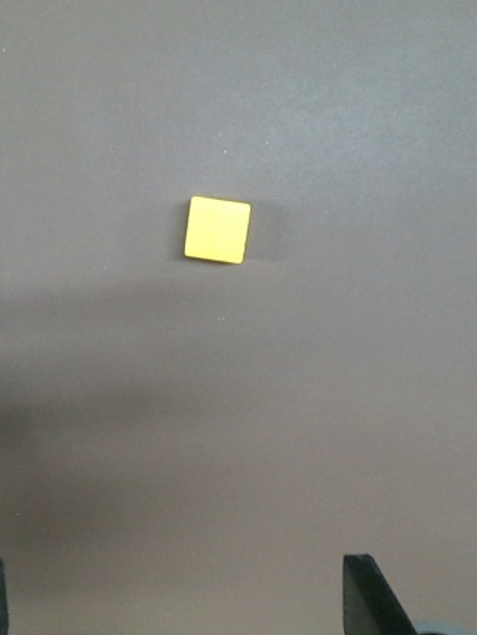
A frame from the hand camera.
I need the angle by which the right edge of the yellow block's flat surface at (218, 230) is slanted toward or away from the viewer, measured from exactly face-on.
away by 2°
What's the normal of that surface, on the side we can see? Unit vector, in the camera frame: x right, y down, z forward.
(0.08, 0.19, -0.98)
